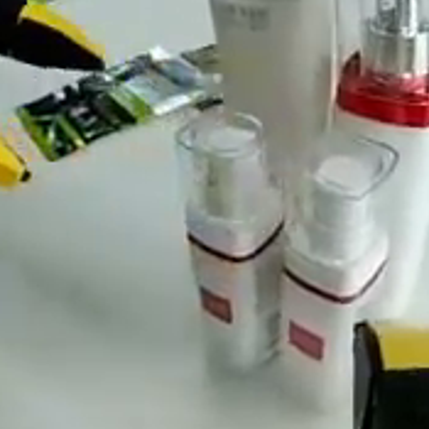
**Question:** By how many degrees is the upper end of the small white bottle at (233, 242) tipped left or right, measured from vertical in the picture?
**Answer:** left by 4 deg

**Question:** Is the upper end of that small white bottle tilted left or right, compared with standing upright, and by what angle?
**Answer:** 0 deg

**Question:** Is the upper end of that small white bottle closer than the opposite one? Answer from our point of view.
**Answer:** yes

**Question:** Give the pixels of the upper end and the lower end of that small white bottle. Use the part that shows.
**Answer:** (221, 112) and (240, 371)

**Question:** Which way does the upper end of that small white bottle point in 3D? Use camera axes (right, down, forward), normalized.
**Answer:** [-0.09, -0.82, -0.57]

